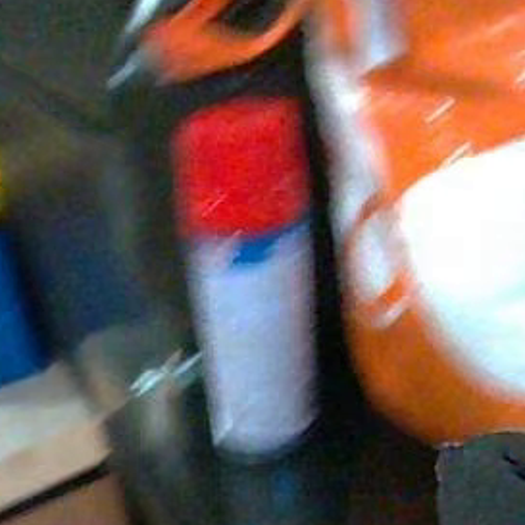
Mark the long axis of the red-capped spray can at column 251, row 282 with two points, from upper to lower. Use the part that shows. column 234, row 99 and column 267, row 455
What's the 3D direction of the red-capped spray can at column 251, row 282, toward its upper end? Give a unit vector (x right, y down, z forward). x=-0.08, y=-0.90, z=-0.43
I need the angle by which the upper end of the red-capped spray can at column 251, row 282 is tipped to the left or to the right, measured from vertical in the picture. 5 degrees left
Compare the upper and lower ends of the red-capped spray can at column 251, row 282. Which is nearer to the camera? Upper
